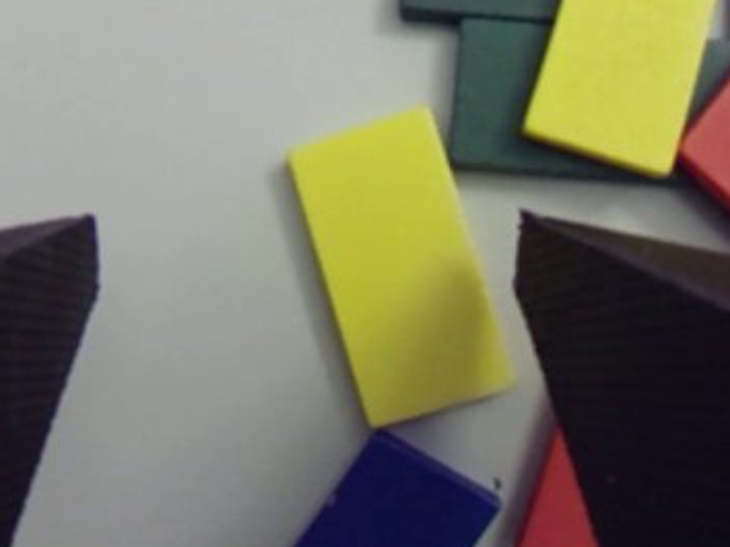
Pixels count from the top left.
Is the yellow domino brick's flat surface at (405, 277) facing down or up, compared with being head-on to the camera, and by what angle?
2 degrees down
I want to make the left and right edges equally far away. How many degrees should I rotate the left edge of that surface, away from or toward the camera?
Turn it 1 degree toward the camera
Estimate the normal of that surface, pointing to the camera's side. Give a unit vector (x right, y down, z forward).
(-0.07, 0.04, -1.00)
